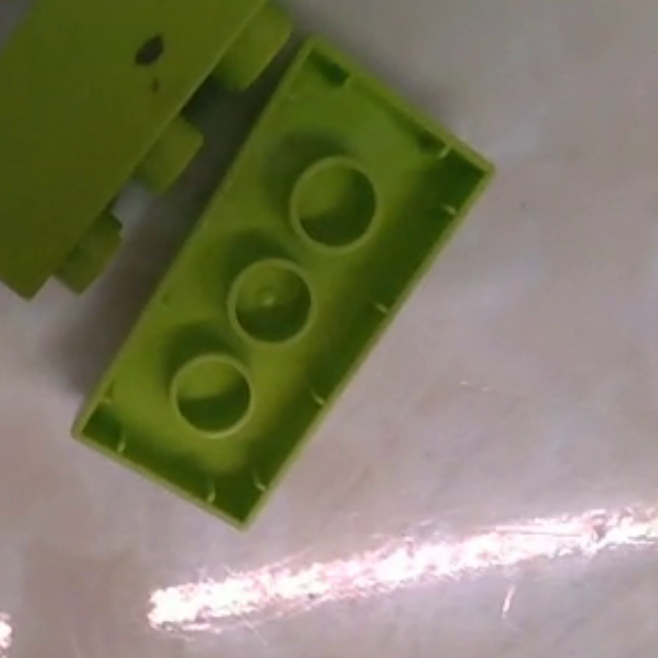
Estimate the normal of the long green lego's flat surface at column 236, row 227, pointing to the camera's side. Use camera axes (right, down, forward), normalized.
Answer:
x=0.12, y=0.19, z=-0.97
